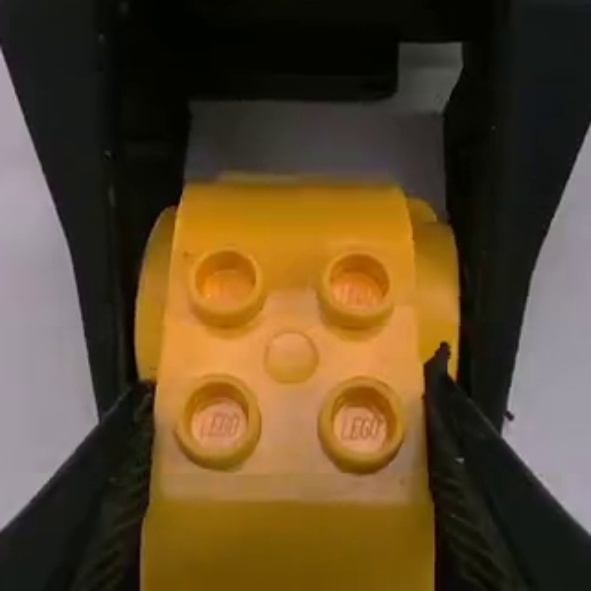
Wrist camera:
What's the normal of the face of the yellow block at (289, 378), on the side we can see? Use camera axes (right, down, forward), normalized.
(0.00, -0.29, -0.96)

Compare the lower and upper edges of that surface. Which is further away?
the upper edge

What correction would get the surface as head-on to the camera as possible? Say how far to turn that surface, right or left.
0 degrees

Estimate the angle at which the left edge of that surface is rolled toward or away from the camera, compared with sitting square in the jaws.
0 degrees

